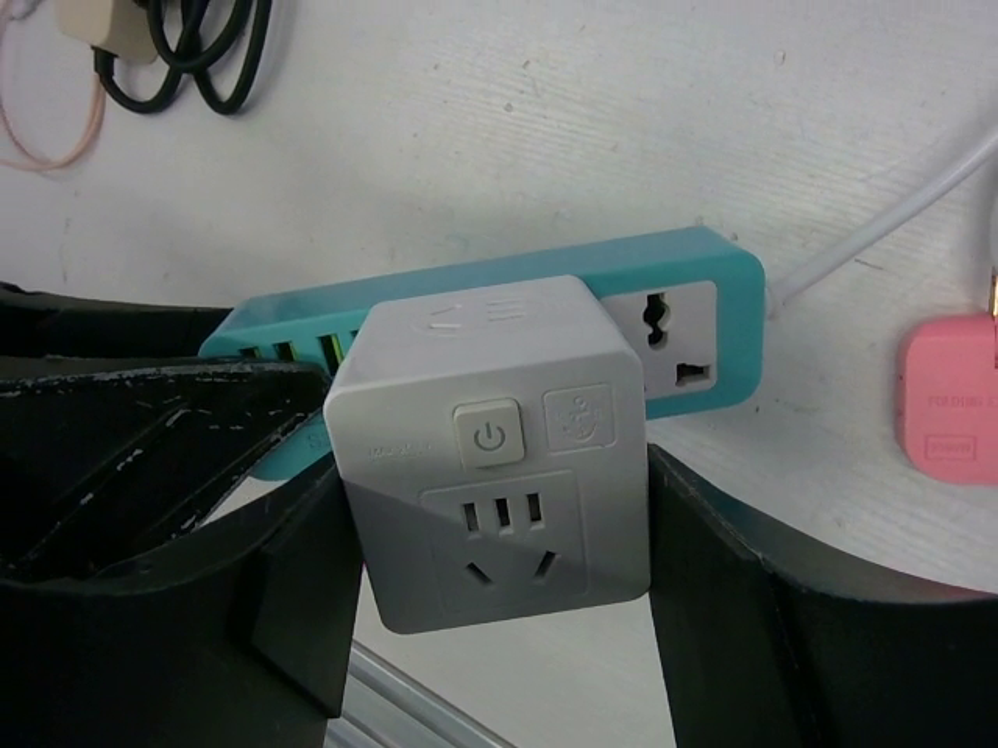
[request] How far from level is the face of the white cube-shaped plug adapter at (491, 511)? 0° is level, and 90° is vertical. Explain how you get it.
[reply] Normal (right, down, forward): (0.01, 0.29, -0.96)
Up: (-0.41, 0.12, -0.90)
Result: 26°.
